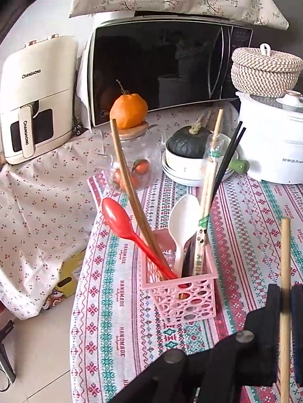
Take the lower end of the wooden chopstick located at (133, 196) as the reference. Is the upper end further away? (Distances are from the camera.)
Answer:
Nope.
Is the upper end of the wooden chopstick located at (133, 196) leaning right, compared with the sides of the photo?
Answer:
Nope.
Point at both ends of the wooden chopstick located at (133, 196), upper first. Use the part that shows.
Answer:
(111, 118) and (165, 271)
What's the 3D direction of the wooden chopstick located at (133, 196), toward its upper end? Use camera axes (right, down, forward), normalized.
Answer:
[-0.35, -0.89, -0.31]
